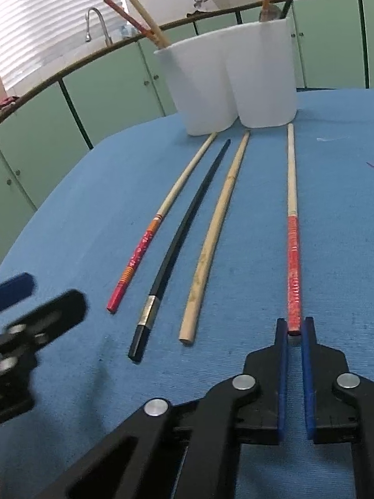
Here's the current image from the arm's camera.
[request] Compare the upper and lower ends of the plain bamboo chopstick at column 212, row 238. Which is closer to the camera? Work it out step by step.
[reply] Ends: upper column 247, row 133; lower column 184, row 345
Axis, lower to upper (right, down, forward): (0.26, -0.74, 0.62)
Result: lower
